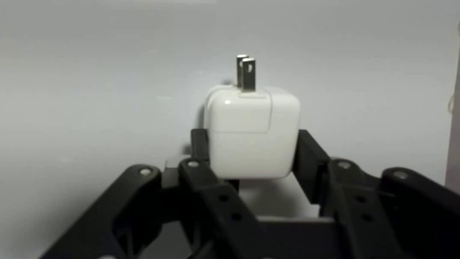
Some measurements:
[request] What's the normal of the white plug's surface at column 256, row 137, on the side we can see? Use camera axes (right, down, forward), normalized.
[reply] (0.13, 0.29, -0.95)
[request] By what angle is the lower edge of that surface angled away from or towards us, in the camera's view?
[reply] 18 degrees away
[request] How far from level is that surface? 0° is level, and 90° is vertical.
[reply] 8 degrees
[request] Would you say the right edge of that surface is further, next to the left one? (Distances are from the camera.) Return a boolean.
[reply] true
